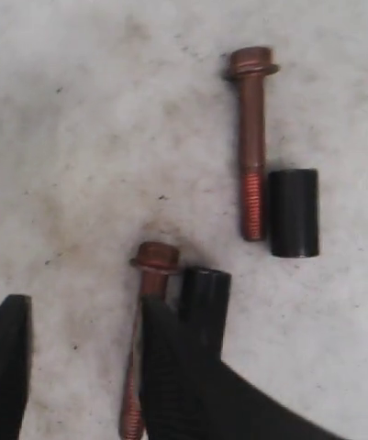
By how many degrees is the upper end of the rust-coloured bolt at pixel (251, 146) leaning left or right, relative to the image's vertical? left by 1 deg
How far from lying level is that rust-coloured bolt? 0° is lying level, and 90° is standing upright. 4 deg
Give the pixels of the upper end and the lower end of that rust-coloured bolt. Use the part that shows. (249, 47) and (253, 240)
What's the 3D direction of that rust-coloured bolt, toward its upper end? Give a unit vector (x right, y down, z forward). (-0.04, -0.99, -0.16)
